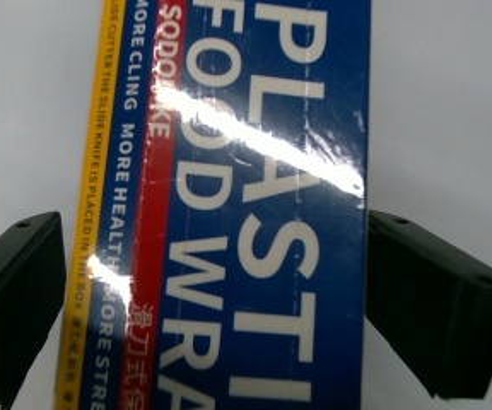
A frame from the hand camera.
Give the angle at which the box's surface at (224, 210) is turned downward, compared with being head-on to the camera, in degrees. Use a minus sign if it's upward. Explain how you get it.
Normal (right, down, forward): x=0.18, y=-0.13, z=-0.98
Result: -7
